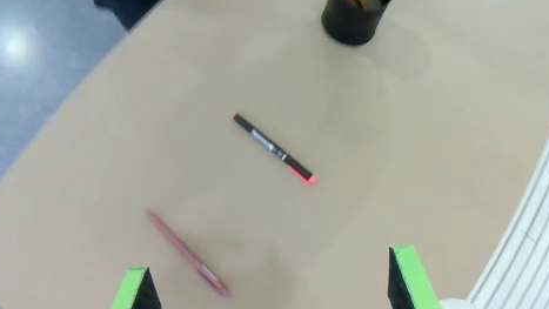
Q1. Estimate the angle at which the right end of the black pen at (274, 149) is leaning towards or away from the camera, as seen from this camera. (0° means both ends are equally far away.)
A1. towards the camera by 8 deg

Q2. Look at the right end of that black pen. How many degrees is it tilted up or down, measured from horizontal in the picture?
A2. down by 40 deg

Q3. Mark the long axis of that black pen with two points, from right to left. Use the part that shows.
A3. (314, 182) and (234, 115)

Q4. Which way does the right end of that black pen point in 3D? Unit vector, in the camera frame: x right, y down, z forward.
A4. (0.76, 0.64, -0.13)

